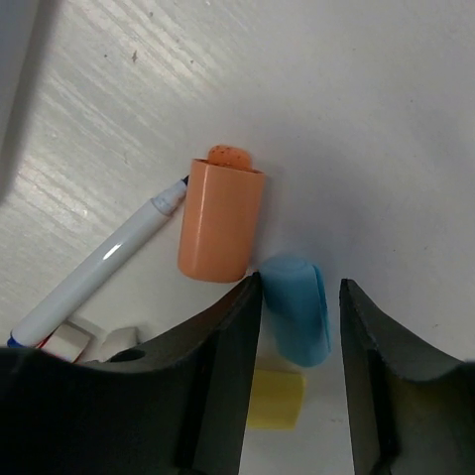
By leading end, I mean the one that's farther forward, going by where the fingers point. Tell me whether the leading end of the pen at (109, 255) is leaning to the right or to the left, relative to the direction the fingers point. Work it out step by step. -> Ends: right (190, 180); left (11, 348)
Axis, left to right (right, down, forward): (0.72, -0.67, -0.17)
Fingers: (0.14, -0.77, 0.63)
Result: right
